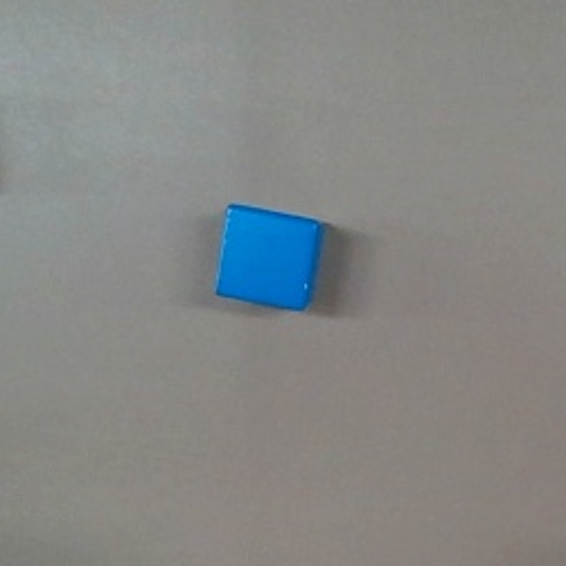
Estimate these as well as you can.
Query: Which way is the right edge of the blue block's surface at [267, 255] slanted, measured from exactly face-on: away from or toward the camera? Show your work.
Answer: Normal (right, down, forward): (-0.19, 0.05, -0.98)
Result: Toward
